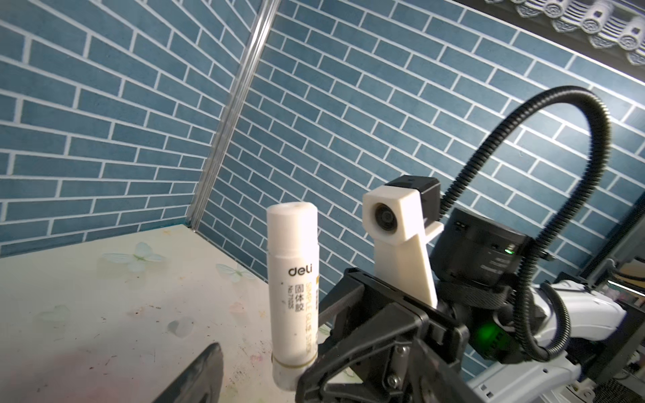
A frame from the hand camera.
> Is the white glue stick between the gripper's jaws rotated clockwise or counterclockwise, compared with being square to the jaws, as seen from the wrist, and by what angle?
0°
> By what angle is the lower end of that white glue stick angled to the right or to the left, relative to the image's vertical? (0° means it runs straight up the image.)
1° right
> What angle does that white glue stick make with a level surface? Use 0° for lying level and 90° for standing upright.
62°
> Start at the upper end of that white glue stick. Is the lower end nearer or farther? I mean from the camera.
Farther
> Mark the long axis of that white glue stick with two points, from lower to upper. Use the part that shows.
(295, 390) and (291, 202)
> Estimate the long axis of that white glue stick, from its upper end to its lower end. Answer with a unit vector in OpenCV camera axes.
(0.00, 0.99, 0.15)
